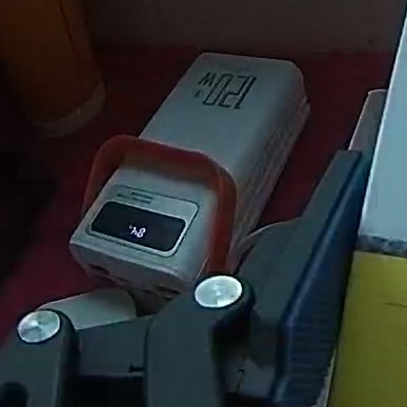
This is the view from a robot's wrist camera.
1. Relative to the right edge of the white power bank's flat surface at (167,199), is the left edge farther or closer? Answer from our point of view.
Farther.
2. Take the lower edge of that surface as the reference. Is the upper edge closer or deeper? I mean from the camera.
Deeper.
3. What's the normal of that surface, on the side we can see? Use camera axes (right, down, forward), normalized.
(-0.29, -0.66, -0.70)
